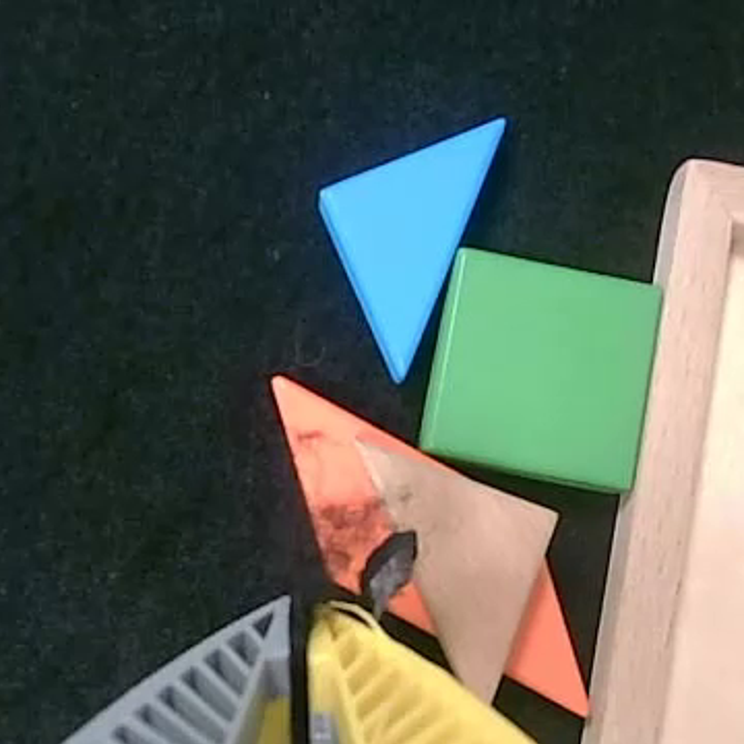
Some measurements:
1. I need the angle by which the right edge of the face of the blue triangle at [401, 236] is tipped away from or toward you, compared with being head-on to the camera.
6° away
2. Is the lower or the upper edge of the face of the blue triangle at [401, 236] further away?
upper
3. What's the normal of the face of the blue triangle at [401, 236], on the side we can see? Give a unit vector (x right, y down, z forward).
x=0.06, y=-0.22, z=-0.97
